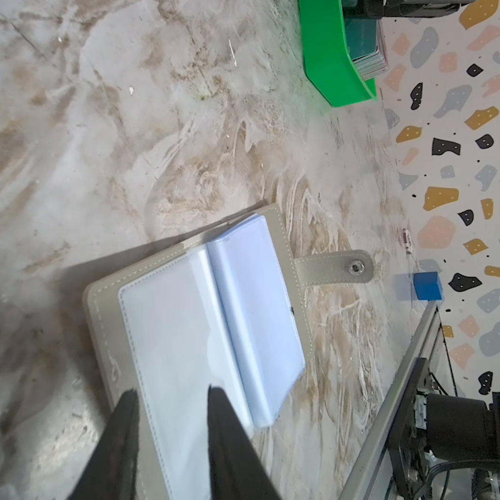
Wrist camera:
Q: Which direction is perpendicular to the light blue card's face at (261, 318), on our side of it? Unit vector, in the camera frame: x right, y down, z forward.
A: [0.84, -0.14, -0.52]
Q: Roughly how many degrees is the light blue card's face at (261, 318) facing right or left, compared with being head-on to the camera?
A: 59° right
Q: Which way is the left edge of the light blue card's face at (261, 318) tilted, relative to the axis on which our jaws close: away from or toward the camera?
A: toward
